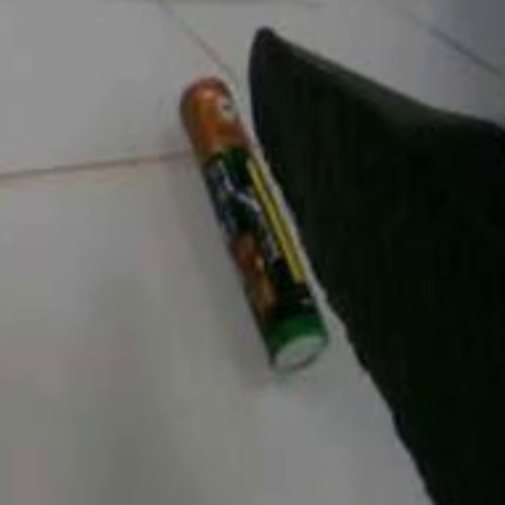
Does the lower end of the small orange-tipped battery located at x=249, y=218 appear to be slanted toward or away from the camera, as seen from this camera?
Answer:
toward
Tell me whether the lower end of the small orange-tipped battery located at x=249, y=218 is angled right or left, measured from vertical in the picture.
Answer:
right
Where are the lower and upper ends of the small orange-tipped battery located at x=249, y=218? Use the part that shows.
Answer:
x=303, y=364 and x=197, y=81
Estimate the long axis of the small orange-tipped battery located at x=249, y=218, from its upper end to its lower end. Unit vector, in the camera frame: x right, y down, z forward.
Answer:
(0.36, 0.82, -0.44)
